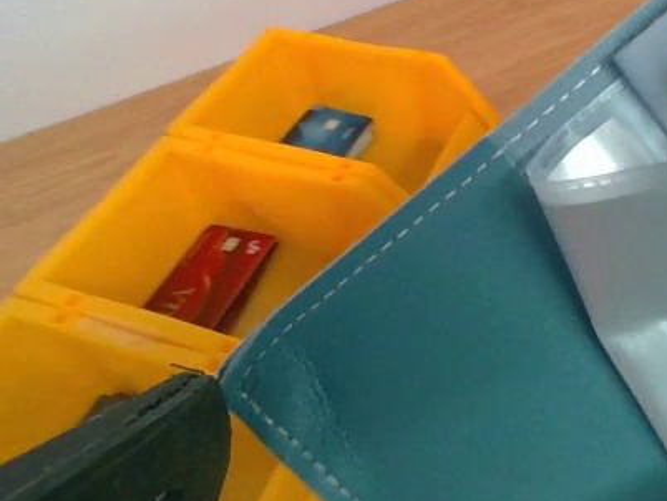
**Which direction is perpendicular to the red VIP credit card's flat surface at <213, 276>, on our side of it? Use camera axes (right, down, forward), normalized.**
(-0.23, -0.61, -0.76)

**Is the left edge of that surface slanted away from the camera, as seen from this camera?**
yes

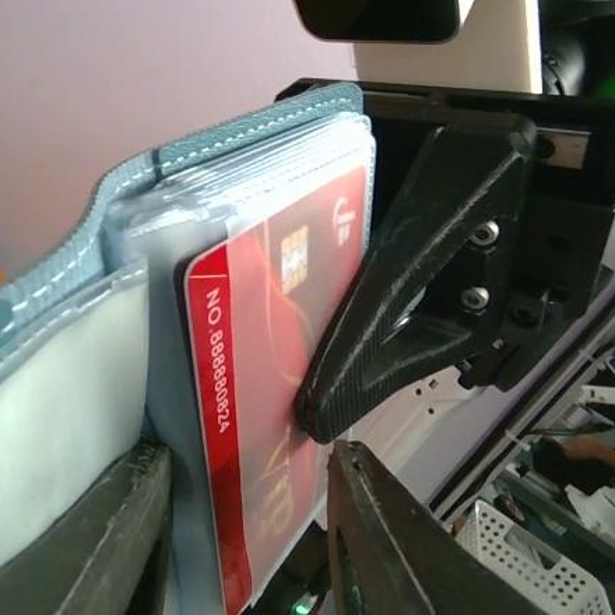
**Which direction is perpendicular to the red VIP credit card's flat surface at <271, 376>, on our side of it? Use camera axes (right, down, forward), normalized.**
(0.86, 0.27, -0.43)

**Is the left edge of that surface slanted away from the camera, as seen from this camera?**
no

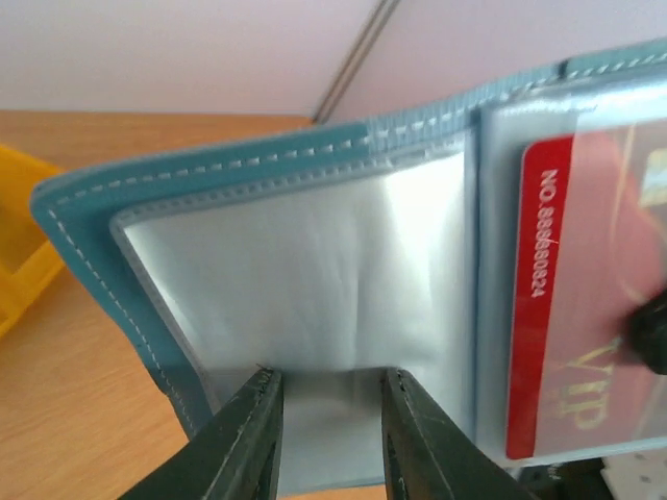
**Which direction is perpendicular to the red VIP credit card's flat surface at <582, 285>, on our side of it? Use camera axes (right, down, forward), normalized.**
(0.05, 0.45, -0.89)

